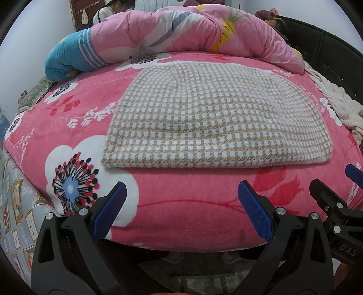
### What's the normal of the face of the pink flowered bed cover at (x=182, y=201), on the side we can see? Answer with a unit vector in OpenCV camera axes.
(-0.04, -0.32, -0.95)

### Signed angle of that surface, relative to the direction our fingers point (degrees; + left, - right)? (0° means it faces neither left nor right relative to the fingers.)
4

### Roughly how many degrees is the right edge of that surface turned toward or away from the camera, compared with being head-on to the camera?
Toward by 2 degrees

